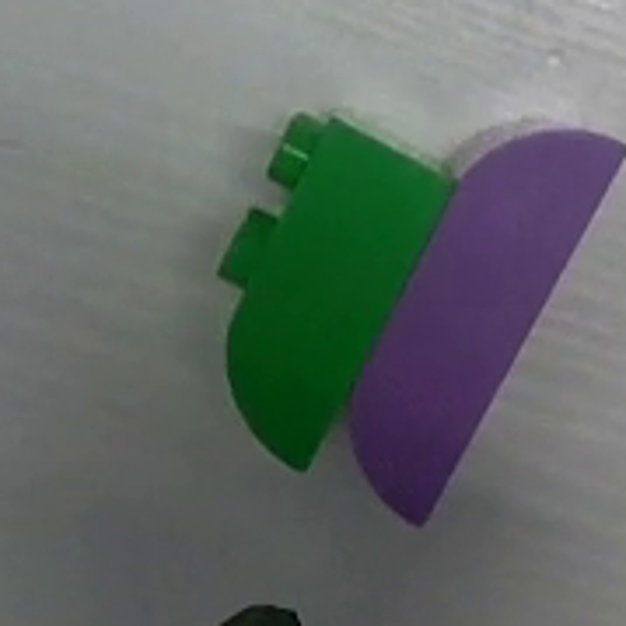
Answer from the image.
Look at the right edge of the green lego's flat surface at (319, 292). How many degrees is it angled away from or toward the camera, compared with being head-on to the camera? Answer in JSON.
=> {"direction": "toward", "degrees": 4}
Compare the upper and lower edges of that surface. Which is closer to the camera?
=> Upper
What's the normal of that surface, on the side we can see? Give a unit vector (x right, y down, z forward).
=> (-0.07, 0.18, -0.98)
